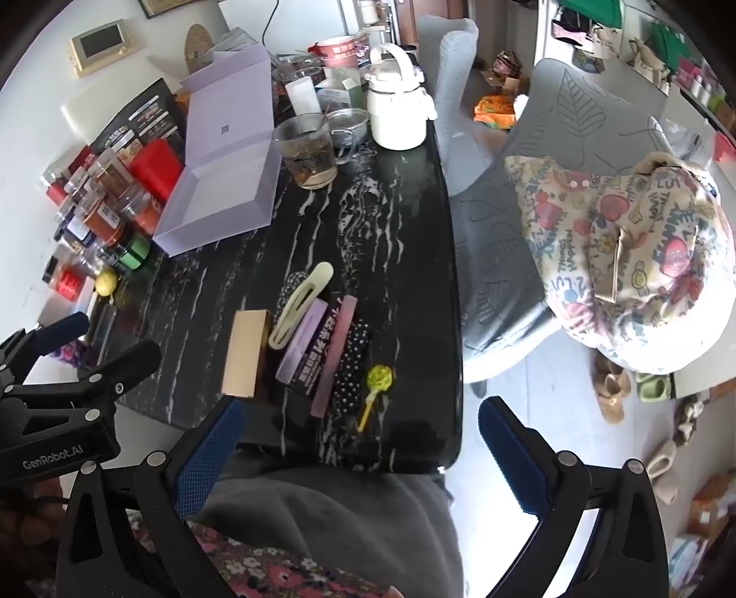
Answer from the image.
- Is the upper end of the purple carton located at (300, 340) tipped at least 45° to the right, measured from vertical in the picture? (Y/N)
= N
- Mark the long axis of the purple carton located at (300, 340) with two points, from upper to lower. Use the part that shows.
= (322, 300) and (280, 382)
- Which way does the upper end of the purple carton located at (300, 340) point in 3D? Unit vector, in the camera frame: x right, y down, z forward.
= (0.41, -0.85, 0.33)
